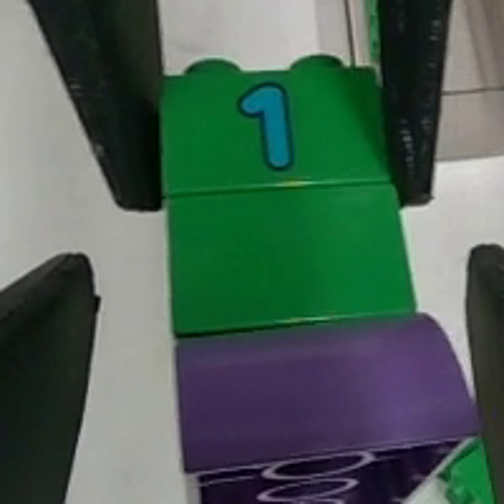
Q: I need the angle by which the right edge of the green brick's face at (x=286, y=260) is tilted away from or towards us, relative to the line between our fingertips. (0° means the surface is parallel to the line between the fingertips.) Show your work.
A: Normal (right, down, forward): (-0.01, -0.40, -0.92)
Line between the fingertips: (1.00, -0.01, -0.07)
Result: 3 deg away from us
